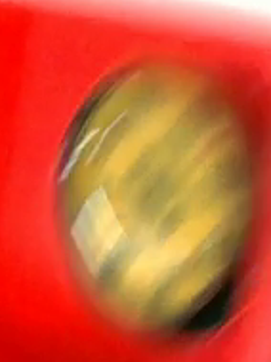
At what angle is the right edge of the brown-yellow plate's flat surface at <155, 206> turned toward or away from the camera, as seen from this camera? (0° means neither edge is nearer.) Toward the camera by 44°.
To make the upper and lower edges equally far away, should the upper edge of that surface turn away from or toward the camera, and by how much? Turn it away from the camera by 6°.
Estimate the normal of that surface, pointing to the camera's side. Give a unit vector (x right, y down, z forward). [-0.71, 0.05, -0.70]
